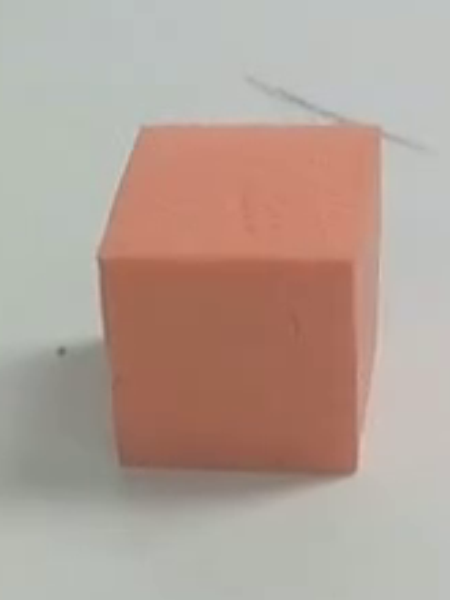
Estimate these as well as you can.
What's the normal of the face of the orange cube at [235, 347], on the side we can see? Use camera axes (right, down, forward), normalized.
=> x=-0.14, y=0.60, z=-0.79
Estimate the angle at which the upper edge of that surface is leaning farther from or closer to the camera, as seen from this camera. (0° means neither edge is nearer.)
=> Closer by 38 deg.
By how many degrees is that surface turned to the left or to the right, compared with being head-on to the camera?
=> Left by 10 deg.
